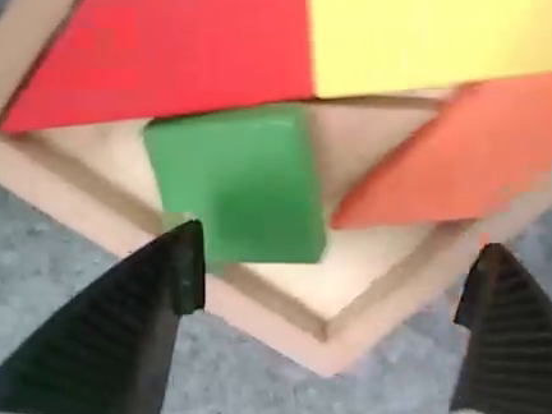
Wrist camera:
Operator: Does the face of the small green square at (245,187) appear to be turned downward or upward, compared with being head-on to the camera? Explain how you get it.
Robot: Normal (right, down, forward): x=-0.24, y=0.55, z=-0.80
Result: Downward.
